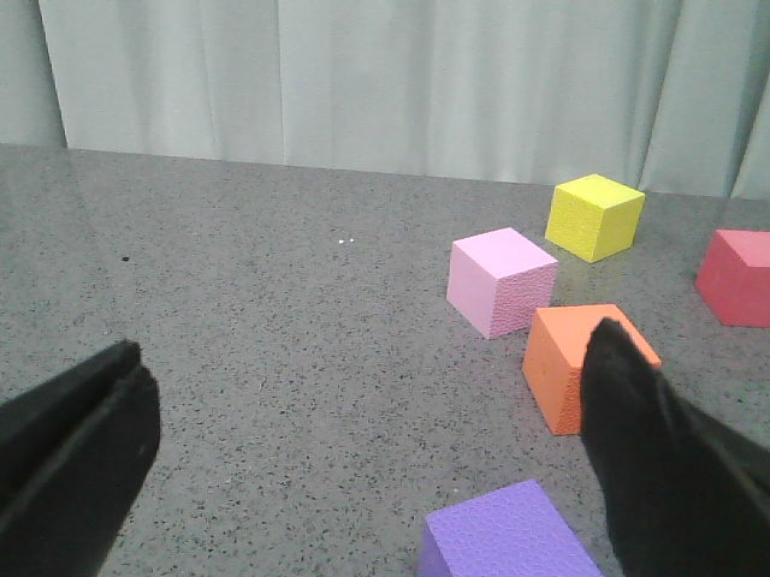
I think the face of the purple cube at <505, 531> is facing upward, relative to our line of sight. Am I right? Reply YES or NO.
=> YES
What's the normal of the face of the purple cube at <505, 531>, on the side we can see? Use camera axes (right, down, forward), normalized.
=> [0.02, -0.82, -0.57]
